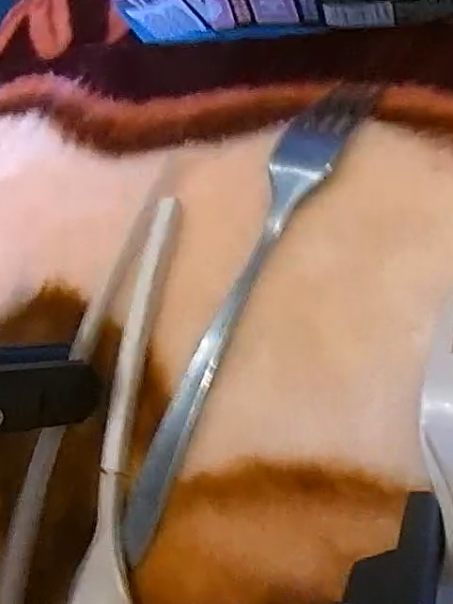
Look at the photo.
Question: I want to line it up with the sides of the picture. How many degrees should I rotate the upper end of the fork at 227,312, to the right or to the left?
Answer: turn it to the left by 25 degrees

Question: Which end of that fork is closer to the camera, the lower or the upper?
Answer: the lower end

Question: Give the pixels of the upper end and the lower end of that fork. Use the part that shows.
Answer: 356,73 and 130,565

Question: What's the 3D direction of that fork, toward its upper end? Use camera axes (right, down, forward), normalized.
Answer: [0.42, -0.89, 0.18]

